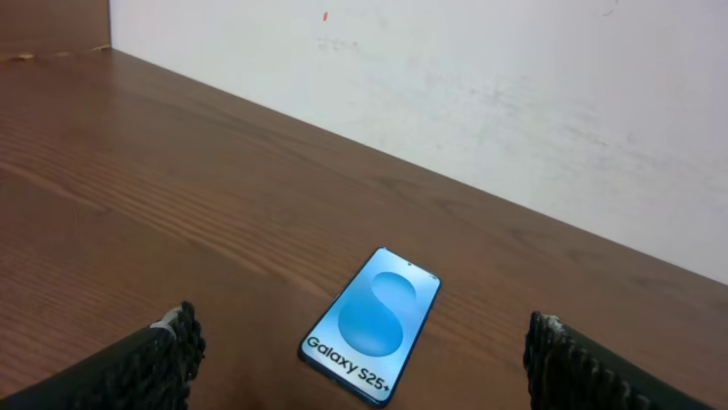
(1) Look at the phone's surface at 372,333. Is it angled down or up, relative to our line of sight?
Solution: up
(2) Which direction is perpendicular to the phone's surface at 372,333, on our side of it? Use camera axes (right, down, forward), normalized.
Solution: (0.29, -0.80, -0.52)
